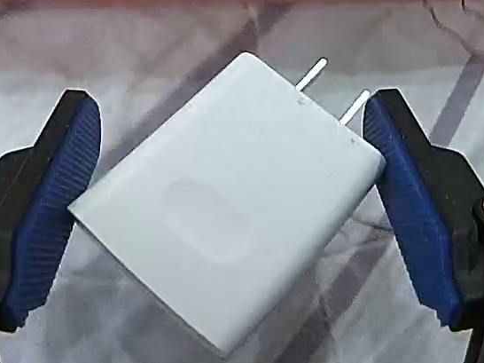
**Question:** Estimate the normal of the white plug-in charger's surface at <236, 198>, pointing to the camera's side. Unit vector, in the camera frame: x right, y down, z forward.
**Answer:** [0.06, -0.25, -0.97]

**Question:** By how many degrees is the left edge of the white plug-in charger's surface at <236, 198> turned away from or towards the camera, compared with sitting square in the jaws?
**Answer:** 1 deg towards

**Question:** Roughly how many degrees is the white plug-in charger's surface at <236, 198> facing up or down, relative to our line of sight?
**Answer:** 13 deg up

